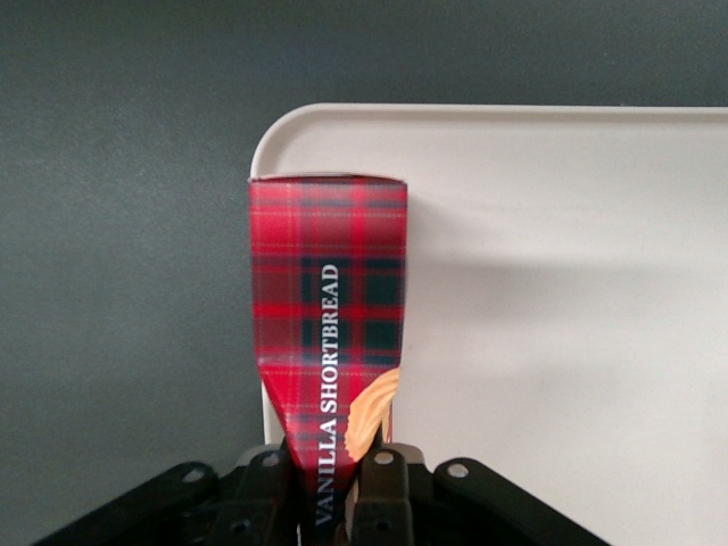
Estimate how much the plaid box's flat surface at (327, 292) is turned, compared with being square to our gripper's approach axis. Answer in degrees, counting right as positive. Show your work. Normal (right, down, forward): (0.01, 0.15, -0.99)
Fingers: (0.00, -0.15, 0.99)
Result: 1
